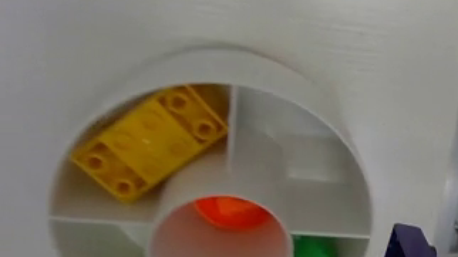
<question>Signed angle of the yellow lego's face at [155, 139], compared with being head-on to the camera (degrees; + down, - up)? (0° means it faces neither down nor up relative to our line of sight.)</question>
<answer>20</answer>
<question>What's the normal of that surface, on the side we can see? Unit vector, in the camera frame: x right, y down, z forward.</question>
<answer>(-0.05, 0.32, -0.95)</answer>
